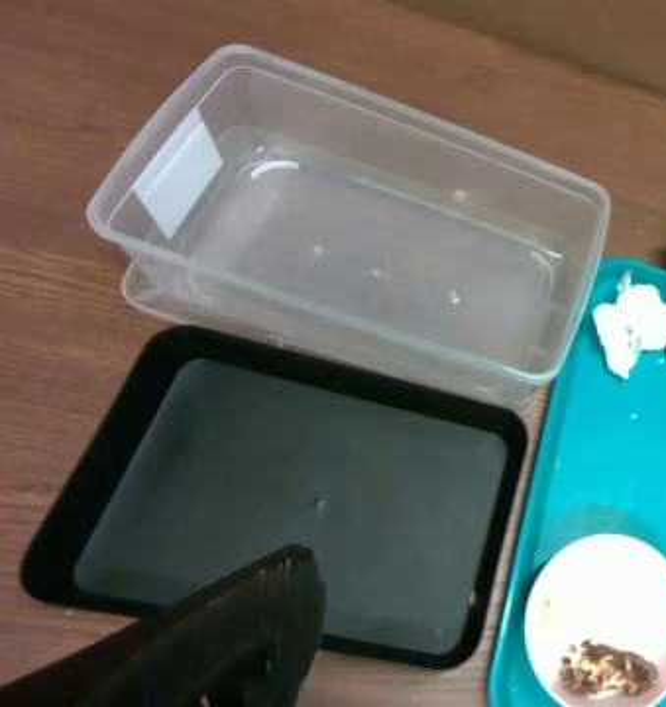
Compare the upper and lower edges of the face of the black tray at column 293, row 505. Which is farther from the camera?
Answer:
Upper.
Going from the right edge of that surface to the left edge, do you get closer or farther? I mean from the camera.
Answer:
Farther.
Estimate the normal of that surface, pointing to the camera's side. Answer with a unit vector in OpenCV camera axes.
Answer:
x=-0.10, y=-0.38, z=-0.92
